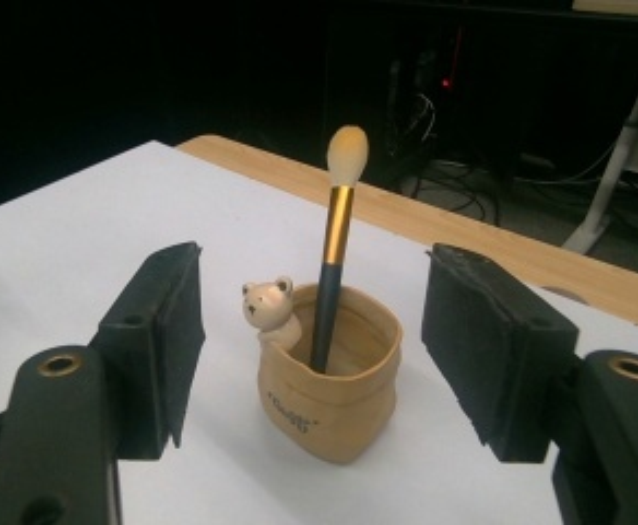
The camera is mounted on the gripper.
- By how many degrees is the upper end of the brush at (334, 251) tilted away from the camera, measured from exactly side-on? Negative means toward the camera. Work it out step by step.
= Ends: upper (351, 127); lower (317, 372)
Axis, lower to upper (right, down, forward): x=0.14, y=-0.99, z=0.00
Result: 2
